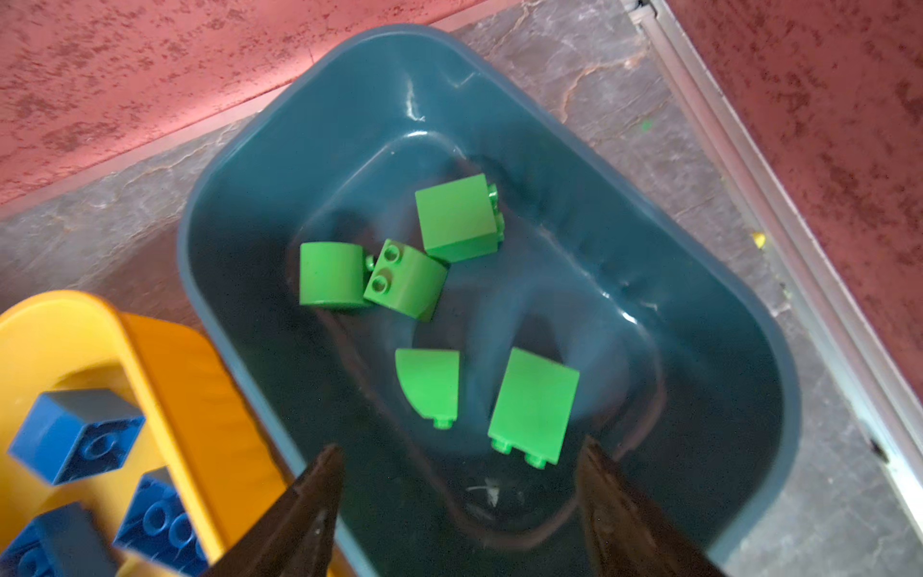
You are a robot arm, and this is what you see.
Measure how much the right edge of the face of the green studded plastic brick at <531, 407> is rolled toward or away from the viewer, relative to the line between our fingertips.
Toward by 7 degrees
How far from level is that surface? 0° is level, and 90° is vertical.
1 degree
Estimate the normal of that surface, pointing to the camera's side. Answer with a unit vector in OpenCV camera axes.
(-0.09, -0.20, -0.97)
